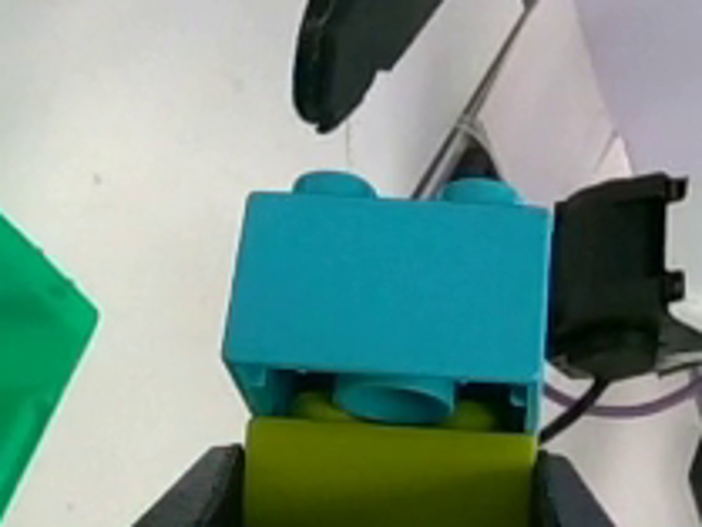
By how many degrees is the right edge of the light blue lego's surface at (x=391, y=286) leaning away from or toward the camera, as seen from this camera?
toward by 4 deg
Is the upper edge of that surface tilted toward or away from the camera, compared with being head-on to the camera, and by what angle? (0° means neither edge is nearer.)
away by 22 deg
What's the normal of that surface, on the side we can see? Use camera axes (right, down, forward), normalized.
x=-0.09, y=-0.39, z=-0.92
